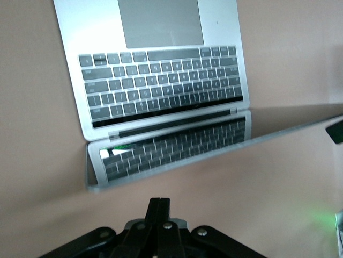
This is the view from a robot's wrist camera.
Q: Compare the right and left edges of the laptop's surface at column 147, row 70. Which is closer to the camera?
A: The left edge
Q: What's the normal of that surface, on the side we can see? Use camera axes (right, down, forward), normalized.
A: x=0.38, y=0.04, z=-0.93
